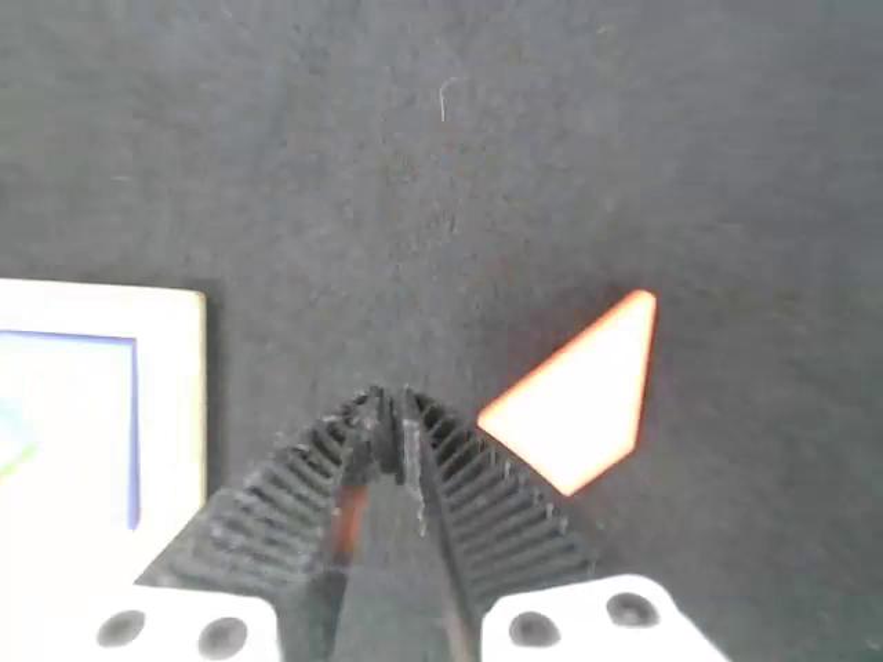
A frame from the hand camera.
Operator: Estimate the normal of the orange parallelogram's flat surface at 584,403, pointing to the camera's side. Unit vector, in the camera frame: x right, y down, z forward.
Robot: x=0.06, y=0.21, z=-0.98
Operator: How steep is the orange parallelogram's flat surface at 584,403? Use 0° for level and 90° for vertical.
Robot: 5°
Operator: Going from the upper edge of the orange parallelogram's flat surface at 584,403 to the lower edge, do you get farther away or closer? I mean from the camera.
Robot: farther away
